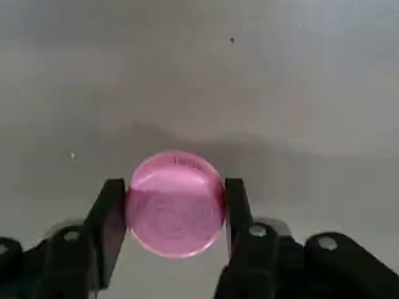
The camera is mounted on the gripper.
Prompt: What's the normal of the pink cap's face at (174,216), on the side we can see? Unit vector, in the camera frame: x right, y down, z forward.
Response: [0.00, 0.34, -0.94]

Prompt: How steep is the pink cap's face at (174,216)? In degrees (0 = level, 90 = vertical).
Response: 4 degrees.

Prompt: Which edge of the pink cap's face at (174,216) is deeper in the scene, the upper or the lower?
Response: Lower.

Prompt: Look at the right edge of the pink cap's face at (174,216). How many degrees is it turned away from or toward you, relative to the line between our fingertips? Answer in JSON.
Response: {"direction": "none", "degrees": 0}

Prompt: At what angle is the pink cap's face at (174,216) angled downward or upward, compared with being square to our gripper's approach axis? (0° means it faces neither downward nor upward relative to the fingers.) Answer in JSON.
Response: {"direction": "none", "degrees": 0}

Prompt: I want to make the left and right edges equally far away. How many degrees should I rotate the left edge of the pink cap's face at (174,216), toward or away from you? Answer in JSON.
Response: {"turn": "toward", "degrees": 4}

